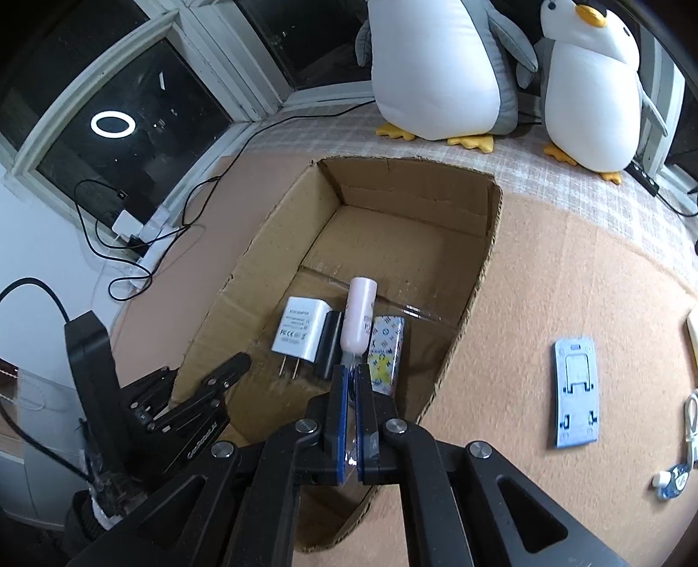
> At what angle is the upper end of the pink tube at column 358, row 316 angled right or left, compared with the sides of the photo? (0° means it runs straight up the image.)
9° right
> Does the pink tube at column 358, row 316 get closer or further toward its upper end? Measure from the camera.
further
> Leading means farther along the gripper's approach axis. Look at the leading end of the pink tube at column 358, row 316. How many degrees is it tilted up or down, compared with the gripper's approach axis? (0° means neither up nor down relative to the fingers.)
61° up
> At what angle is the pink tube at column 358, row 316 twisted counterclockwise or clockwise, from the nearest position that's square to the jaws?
11° clockwise
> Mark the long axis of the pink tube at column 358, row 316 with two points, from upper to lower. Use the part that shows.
column 364, row 277 and column 352, row 355
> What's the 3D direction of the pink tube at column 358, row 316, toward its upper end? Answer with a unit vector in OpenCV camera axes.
x=0.17, y=-0.93, z=0.32
